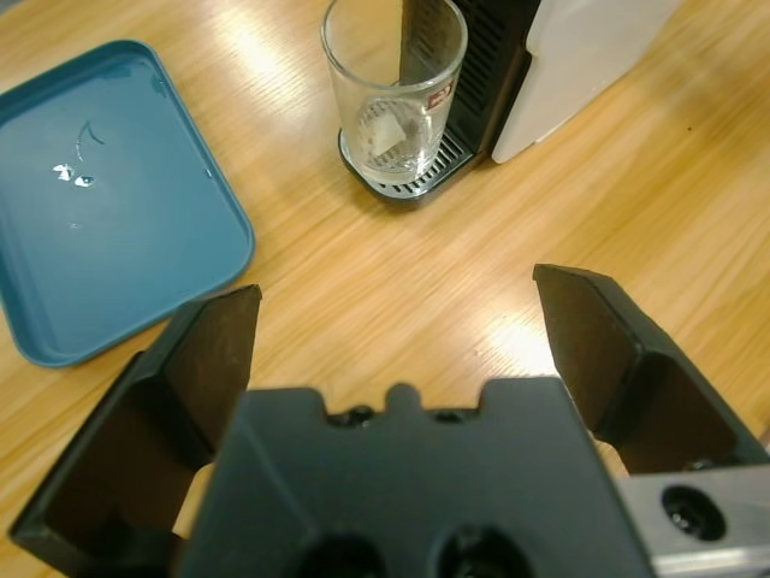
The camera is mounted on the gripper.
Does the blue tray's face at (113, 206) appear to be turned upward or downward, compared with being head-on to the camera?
Up
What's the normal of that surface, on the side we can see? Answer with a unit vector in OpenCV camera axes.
x=0.03, y=-0.28, z=-0.96
